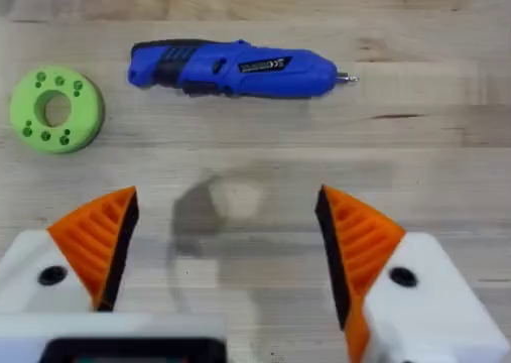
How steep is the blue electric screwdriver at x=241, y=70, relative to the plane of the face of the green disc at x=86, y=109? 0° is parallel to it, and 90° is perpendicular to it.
1 degree
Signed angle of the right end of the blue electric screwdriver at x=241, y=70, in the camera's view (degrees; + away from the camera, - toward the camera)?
0
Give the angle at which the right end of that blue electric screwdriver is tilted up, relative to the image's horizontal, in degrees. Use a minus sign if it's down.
-5
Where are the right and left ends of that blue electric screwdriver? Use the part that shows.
x=357, y=79 and x=128, y=60
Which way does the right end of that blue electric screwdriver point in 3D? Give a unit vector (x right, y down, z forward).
(0.99, 0.09, 0.07)
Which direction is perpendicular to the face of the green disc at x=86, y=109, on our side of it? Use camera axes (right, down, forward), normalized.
(0.08, -0.02, -1.00)
